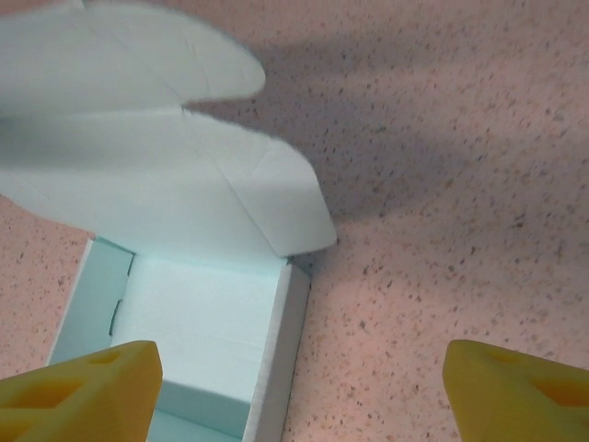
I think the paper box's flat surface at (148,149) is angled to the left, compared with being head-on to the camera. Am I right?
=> yep
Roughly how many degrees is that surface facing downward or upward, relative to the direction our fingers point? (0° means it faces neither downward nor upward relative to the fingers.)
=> down by 37°
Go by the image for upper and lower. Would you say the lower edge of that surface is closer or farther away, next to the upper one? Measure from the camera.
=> farther away
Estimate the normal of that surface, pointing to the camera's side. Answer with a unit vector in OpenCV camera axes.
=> x=-0.23, y=0.87, z=-0.44
